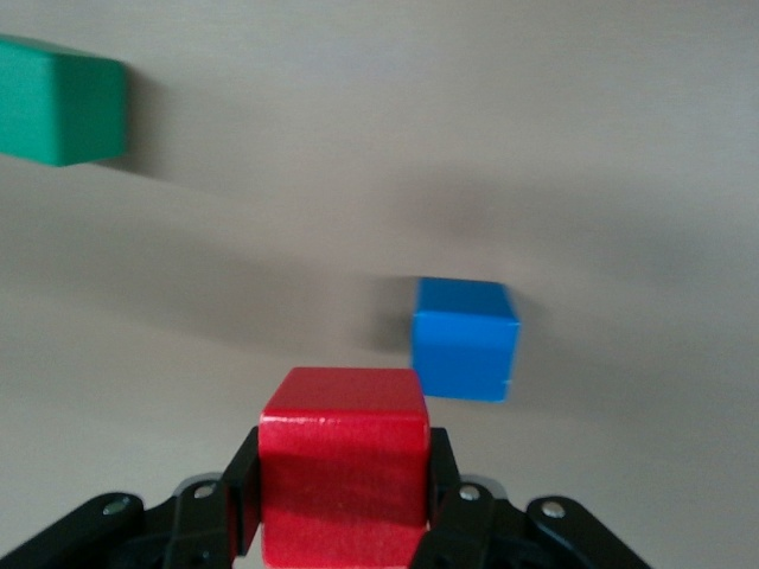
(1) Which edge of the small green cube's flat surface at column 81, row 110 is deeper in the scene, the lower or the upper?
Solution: The lower edge
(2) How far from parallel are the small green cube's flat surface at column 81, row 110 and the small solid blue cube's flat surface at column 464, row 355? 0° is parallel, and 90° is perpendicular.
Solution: 89°
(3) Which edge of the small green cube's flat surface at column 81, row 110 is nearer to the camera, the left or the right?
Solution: The left edge
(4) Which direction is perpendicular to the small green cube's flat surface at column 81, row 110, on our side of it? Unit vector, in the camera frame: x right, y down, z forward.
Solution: (0.97, 0.24, -0.05)
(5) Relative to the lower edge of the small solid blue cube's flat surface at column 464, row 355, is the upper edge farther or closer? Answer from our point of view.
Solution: Closer
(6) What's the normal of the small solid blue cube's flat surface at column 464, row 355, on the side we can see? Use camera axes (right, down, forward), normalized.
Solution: (-0.12, 0.33, -0.94)
